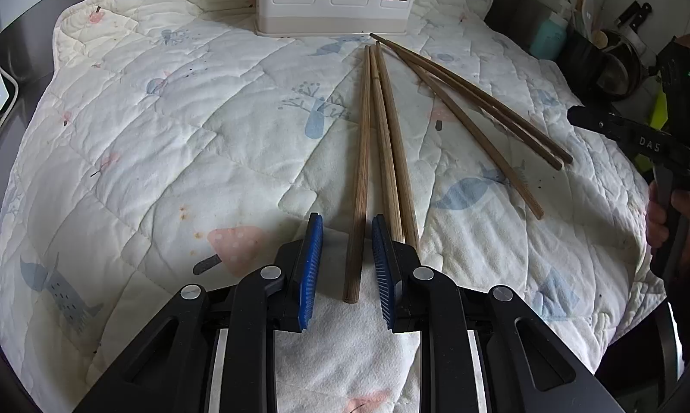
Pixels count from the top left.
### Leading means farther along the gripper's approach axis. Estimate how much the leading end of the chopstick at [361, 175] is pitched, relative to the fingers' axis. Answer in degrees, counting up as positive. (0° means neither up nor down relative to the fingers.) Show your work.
Ends: upper [368, 45]; lower [352, 303]
Axis, lower to upper (right, down, forward): [0.09, -0.85, 0.52]
Fingers: [0.00, -0.44, 0.90]
Result: 32

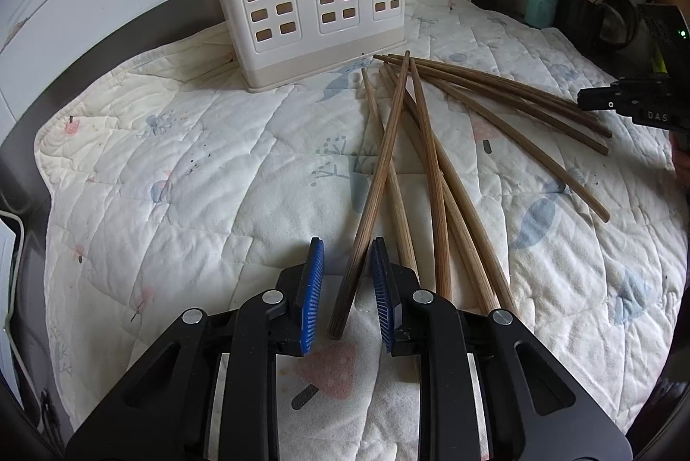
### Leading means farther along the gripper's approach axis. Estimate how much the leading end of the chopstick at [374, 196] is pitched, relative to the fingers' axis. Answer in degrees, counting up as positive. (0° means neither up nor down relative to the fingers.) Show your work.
Ends: upper [409, 51]; lower [333, 338]
Axis, lower to upper (right, down, forward): [0.28, -0.87, 0.41]
Fingers: [0.00, -0.44, 0.90]
Result: 38

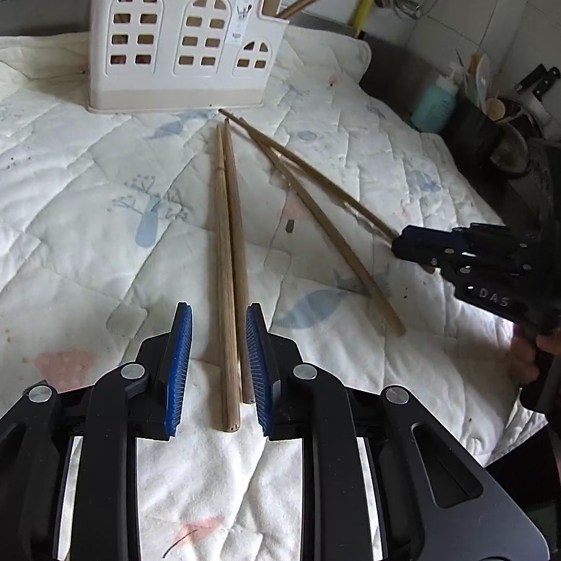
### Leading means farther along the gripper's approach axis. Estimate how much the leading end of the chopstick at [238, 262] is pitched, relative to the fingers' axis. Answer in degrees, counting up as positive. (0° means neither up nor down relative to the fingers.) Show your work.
Ends: upper [226, 120]; lower [246, 403]
Axis, lower to upper (right, down, forward): [-0.14, -0.84, 0.52]
Fingers: [-0.20, -0.40, 0.89]
Result: 34

